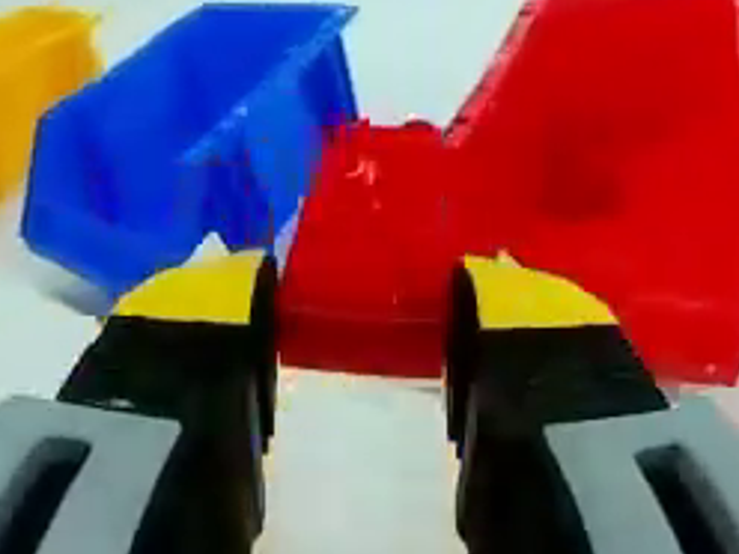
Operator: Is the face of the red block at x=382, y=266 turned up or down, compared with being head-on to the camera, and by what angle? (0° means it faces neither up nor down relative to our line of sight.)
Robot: up by 41°
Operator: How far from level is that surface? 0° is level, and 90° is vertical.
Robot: 11°
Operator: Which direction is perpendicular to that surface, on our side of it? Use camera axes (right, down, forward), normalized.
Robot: (0.00, -0.64, -0.77)
